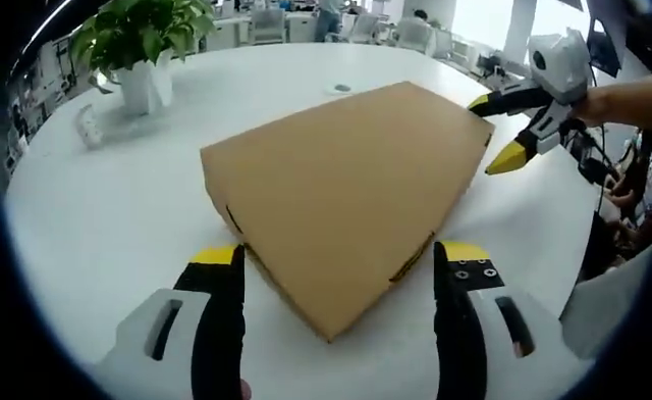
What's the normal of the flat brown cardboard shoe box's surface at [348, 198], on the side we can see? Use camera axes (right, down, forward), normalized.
(0.06, -0.60, -0.80)
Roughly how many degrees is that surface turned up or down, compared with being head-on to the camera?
up by 38°
